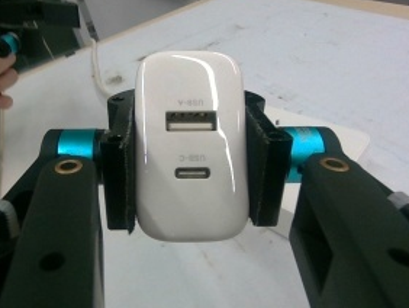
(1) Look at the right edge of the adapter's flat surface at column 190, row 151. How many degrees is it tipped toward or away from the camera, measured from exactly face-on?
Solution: 4 deg away from the camera.
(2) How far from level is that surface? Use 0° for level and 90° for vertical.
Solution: 49 deg.
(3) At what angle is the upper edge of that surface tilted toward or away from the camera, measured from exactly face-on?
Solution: 2 deg away from the camera.
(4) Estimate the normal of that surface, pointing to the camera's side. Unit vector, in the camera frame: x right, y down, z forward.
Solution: [0.11, -0.02, -0.99]
